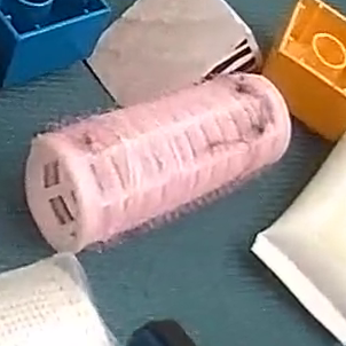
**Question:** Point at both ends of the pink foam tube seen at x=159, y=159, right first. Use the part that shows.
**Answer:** x=284, y=100 and x=31, y=214

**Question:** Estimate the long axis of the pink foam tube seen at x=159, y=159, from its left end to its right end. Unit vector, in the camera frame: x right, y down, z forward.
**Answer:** [0.73, -0.32, 0.61]

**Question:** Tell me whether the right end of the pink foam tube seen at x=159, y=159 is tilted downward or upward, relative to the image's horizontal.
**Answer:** Up.

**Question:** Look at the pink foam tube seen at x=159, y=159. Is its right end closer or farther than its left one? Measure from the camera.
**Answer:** Farther.

